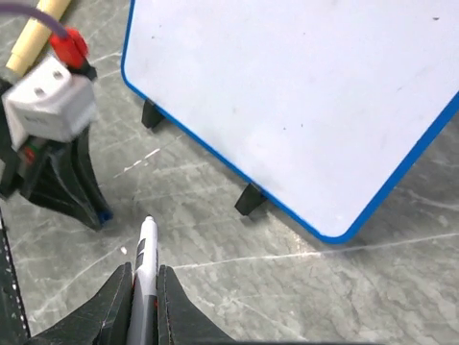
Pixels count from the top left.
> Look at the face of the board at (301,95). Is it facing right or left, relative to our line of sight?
Left
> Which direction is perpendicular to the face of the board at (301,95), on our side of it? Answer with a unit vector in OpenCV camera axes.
[-0.63, 0.22, -0.75]
